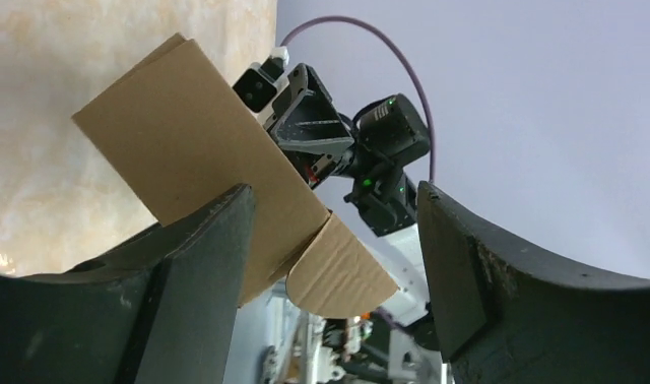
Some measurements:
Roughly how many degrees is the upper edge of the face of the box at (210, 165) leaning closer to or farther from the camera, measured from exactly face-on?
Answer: closer by 8 degrees
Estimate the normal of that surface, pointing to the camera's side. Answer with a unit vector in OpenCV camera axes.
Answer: x=0.15, y=0.20, z=-0.97
